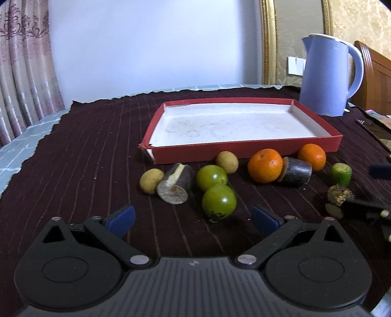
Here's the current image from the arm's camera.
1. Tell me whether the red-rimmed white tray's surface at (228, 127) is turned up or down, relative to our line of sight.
up
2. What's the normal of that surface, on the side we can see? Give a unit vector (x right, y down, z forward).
(-0.06, -0.81, -0.58)
